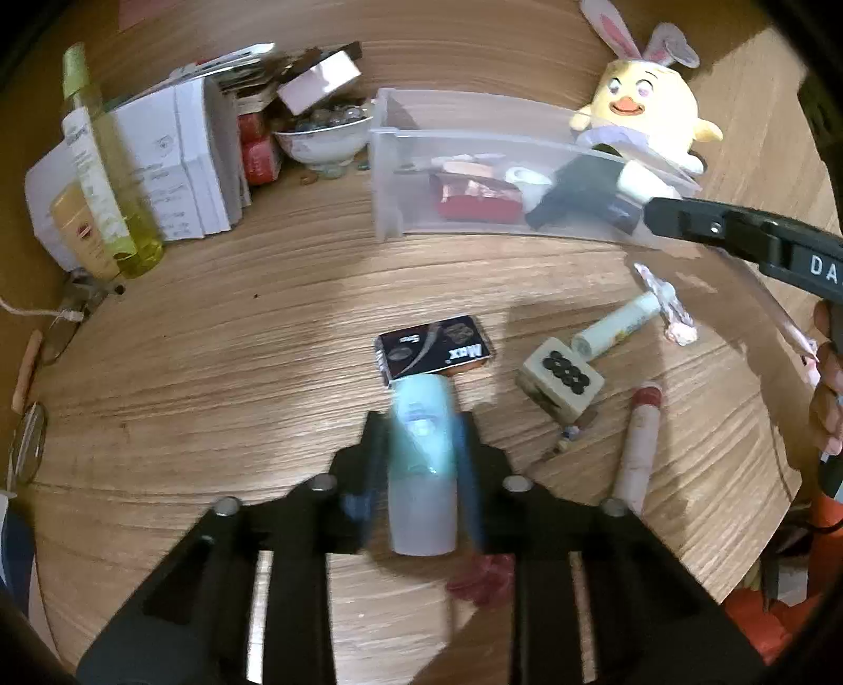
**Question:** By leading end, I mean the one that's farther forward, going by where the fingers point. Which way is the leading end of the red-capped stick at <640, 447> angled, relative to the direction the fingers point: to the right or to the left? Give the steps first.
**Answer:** Ends: upper <649, 381>; lower <624, 512>
Axis, lower to upper (right, down, forward): x=0.46, y=-0.75, z=0.48
Fingers: x=-0.01, y=-0.27, z=0.96
Result: to the right

